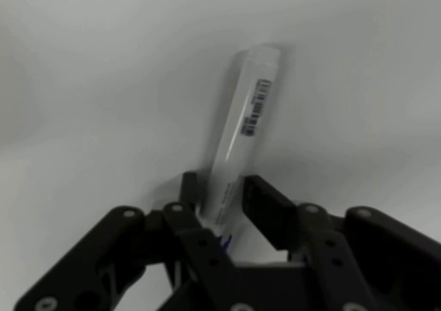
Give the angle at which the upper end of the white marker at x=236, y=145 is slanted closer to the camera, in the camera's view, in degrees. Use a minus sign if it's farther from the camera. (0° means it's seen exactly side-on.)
15
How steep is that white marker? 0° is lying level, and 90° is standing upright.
2°
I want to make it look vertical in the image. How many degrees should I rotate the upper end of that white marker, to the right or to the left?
turn it 17° to the left
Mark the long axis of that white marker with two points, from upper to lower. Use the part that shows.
x=266, y=46 and x=207, y=239
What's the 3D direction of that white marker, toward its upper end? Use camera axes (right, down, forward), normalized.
(0.27, -0.92, -0.28)
